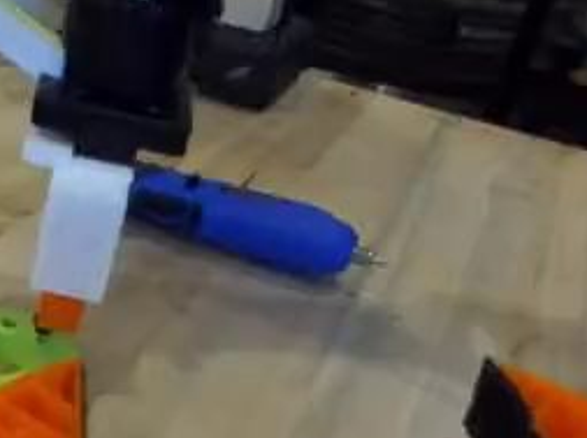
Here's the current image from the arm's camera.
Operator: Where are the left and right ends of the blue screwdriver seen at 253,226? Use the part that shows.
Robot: 131,189 and 380,265
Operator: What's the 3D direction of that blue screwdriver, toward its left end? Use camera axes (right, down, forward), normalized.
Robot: x=-0.95, y=-0.30, z=0.06
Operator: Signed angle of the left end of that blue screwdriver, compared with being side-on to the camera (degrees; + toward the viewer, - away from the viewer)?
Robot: -6
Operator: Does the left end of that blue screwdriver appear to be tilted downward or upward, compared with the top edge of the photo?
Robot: up
